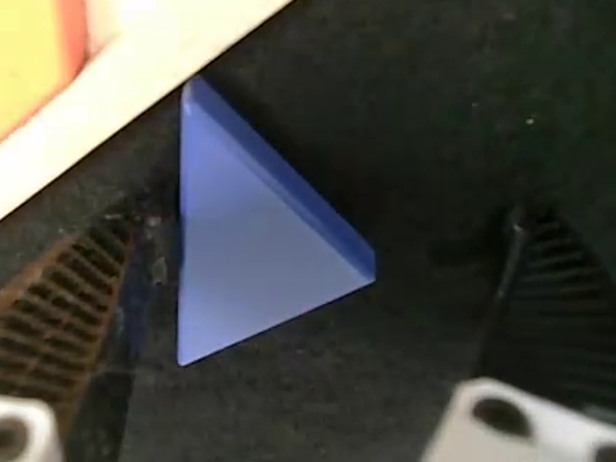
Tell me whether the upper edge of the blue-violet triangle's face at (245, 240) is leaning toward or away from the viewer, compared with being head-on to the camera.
toward
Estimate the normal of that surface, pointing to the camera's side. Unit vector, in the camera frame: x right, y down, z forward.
(-0.04, 0.69, -0.72)
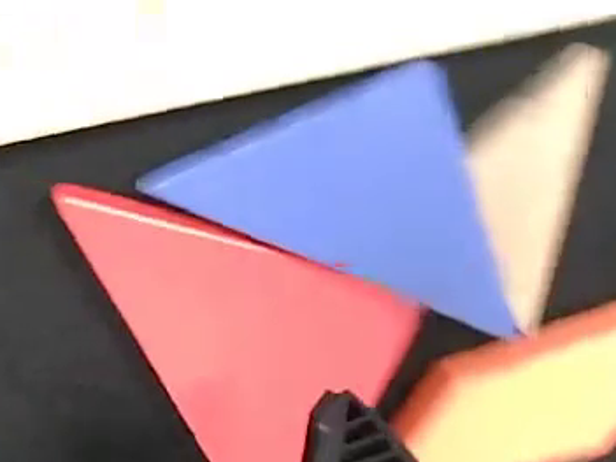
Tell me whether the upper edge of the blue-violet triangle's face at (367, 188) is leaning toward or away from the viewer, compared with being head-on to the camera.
toward
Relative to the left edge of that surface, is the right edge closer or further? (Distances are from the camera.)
further
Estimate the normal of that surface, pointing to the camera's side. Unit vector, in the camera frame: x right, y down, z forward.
(0.25, 0.37, -0.89)
